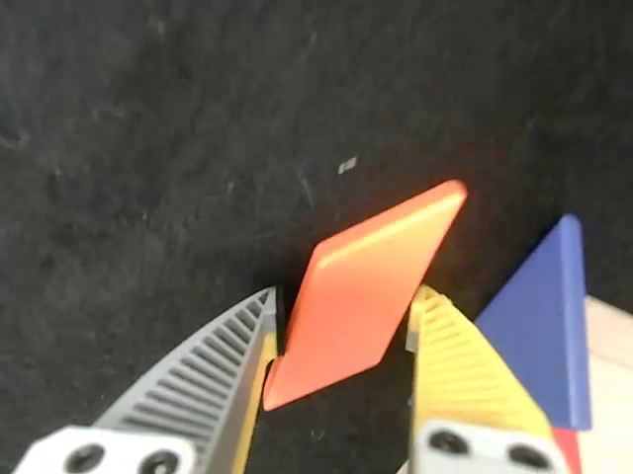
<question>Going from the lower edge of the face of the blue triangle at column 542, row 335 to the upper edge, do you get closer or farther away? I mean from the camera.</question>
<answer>Farther away</answer>
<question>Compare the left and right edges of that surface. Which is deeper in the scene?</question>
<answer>The left edge</answer>
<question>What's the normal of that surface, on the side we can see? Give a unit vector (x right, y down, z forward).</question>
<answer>(-0.94, -0.20, -0.29)</answer>
